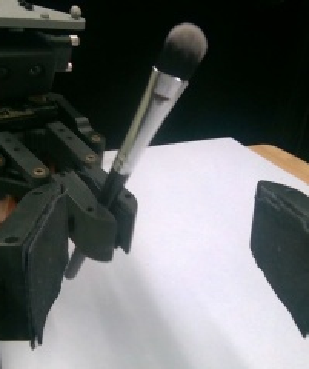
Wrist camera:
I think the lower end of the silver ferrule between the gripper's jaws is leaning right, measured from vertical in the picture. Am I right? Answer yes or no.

no

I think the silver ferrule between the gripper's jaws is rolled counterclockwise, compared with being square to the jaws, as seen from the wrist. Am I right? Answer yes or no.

no

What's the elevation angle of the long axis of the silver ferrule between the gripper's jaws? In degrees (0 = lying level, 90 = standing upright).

64 degrees

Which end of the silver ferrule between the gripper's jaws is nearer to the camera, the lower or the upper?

the upper end

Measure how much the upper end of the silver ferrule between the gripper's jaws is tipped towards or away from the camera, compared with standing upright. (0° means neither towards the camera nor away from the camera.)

towards the camera by 19 degrees

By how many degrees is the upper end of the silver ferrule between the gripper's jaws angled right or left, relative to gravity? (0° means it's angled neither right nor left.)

right by 18 degrees

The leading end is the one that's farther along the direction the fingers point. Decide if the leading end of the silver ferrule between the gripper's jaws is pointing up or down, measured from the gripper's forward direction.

down

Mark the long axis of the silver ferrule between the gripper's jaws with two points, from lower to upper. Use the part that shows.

120,173 and 169,73

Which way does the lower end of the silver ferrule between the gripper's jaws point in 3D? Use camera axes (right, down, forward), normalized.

x=-0.38, y=0.61, z=0.69

